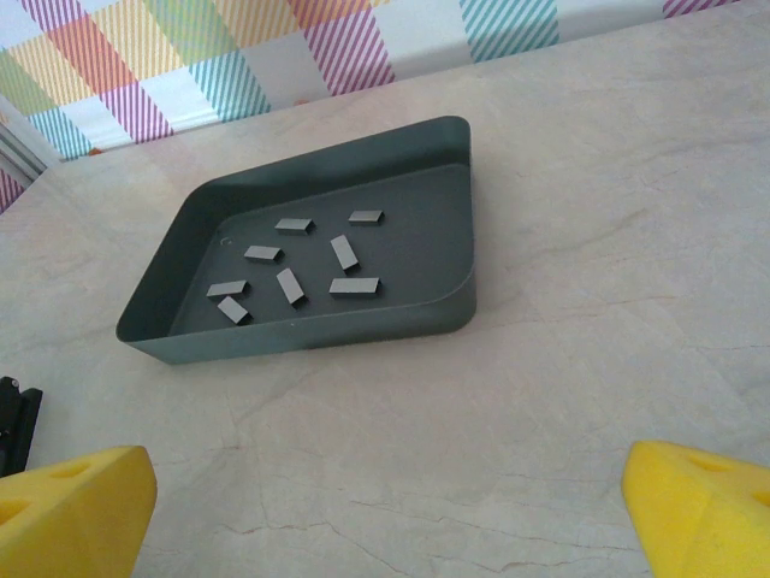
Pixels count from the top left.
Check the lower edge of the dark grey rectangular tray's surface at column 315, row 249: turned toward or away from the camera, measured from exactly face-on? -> toward the camera
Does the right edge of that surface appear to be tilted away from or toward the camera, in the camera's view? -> toward the camera
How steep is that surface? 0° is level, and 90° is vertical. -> 0 degrees
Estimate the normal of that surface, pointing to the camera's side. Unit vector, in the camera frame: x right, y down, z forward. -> (-0.33, -0.62, -0.71)
